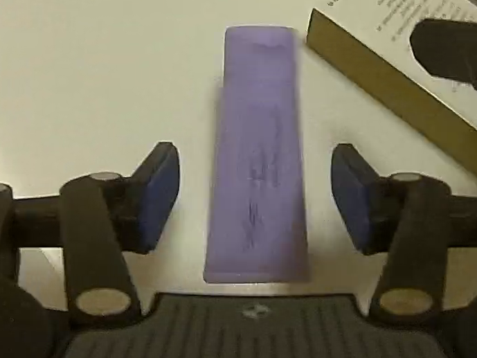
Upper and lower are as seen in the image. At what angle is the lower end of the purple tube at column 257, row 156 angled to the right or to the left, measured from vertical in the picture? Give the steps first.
Ends: lower column 255, row 285; upper column 258, row 25
Result: 1° to the left
